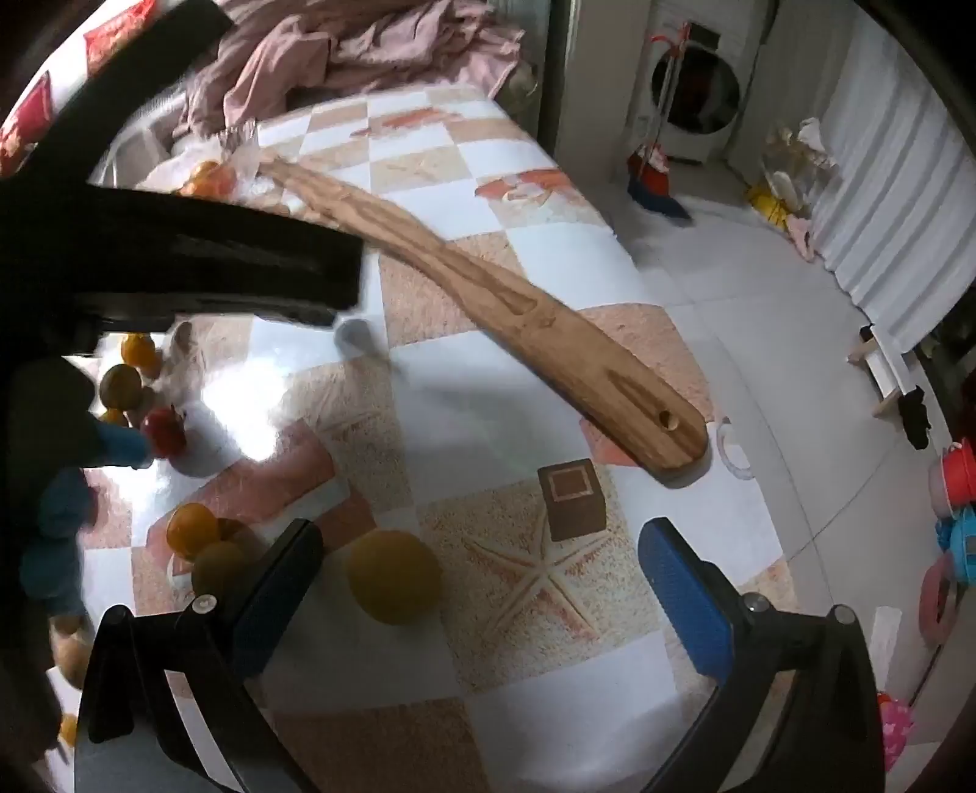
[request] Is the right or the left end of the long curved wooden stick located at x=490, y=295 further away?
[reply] The left end.
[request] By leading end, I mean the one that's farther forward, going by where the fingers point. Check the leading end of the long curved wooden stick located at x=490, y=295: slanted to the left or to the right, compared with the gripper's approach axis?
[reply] To the left.
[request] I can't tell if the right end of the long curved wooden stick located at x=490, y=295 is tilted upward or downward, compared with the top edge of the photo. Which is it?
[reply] Downward.
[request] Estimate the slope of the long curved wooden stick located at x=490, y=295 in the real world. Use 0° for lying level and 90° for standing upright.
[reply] 0°.
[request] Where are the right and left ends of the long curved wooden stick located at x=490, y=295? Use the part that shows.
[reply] x=697, y=462 and x=263, y=161
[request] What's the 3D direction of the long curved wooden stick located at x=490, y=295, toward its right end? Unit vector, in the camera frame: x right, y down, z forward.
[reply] x=0.71, y=0.62, z=-0.34
